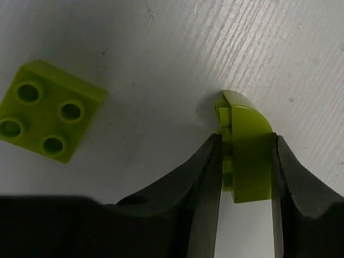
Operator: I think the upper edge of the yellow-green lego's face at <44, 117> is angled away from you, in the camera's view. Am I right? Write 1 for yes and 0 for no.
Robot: 0
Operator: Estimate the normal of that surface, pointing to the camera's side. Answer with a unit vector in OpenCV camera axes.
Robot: (0.07, 0.32, -0.94)
